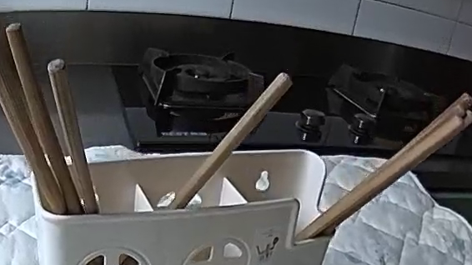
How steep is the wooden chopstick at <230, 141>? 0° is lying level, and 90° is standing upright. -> 61°.
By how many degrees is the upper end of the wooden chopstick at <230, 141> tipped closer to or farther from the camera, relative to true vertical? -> Closer by 1°.
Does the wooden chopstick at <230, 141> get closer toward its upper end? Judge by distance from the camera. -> Yes.
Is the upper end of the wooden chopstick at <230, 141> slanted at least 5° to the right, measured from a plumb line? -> Yes.
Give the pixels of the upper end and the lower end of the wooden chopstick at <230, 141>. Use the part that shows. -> <289, 76> and <173, 209>
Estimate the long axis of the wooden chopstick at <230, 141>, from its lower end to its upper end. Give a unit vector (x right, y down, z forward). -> [0.62, -0.72, -0.32]
